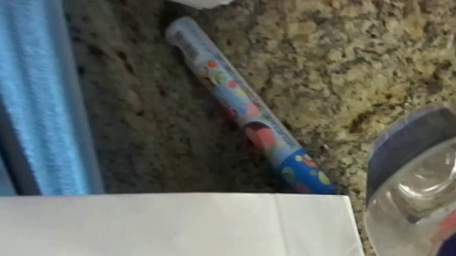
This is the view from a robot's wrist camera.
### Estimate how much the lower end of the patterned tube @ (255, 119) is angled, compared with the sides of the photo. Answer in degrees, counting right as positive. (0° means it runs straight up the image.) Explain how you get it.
Ends: lower (325, 203); upper (172, 20)
Result: 40

